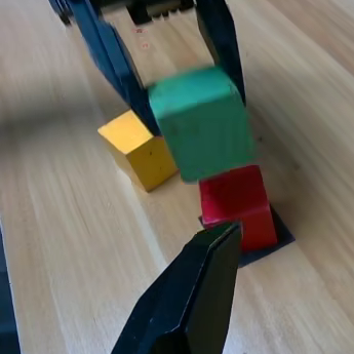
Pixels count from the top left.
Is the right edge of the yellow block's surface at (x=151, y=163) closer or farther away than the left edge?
farther away
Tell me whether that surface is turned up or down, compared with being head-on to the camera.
down
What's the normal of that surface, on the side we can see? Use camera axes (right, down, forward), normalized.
[0.51, 0.43, -0.74]
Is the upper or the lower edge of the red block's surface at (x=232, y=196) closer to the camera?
the lower edge
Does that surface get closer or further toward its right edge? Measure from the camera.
closer
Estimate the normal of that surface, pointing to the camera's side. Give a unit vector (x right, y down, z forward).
[-0.29, -0.63, -0.72]
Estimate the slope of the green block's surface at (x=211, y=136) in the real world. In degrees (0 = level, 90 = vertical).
75 degrees
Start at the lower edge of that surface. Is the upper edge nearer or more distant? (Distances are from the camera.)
nearer
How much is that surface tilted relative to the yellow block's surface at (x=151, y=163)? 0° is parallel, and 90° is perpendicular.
24 degrees
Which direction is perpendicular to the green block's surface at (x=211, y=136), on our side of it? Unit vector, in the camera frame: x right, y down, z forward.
[0.11, 0.47, -0.87]
